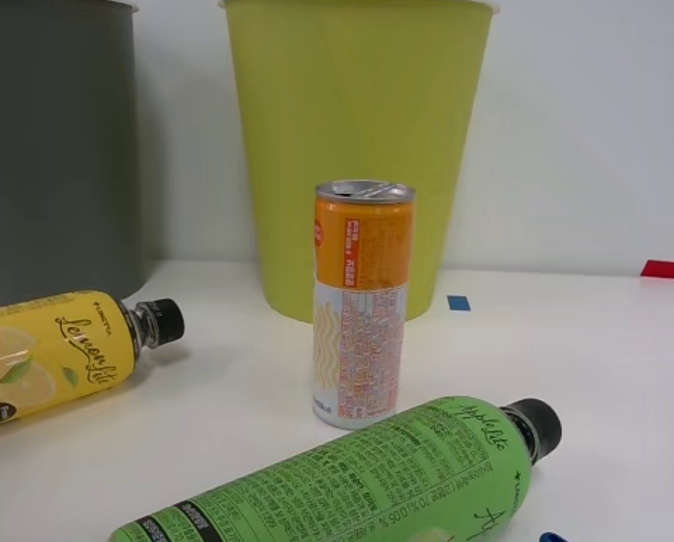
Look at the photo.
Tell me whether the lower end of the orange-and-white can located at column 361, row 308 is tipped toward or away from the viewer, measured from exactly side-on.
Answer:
away
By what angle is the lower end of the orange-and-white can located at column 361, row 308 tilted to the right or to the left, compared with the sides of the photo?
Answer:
left by 6 deg
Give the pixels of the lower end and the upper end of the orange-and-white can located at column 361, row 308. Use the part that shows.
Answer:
column 349, row 428 and column 374, row 180
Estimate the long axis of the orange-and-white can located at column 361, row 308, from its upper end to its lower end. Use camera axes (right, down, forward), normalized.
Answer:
[-0.07, 0.95, 0.31]
